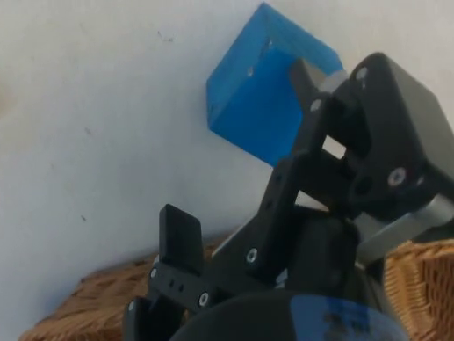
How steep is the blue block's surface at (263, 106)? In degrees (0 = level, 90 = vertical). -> 6 deg
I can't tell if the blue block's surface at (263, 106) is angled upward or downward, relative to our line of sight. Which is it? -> Down
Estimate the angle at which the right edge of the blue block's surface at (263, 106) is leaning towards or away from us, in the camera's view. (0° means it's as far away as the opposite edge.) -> 0 deg
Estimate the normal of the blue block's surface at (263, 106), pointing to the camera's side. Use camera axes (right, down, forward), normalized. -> x=-0.06, y=0.63, z=-0.78
